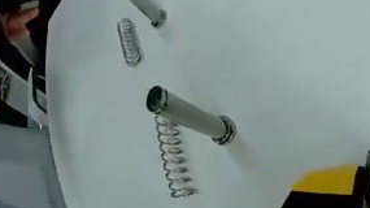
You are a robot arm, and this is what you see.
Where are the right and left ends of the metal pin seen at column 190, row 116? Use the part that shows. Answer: column 235, row 135 and column 147, row 95
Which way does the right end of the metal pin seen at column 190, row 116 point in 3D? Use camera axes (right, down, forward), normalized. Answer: [0.64, 0.29, 0.71]
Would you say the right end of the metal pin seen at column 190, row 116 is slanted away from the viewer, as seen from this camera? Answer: yes
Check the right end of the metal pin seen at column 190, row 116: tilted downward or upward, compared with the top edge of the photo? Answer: down
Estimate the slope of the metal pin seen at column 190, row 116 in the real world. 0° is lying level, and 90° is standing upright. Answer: 88°
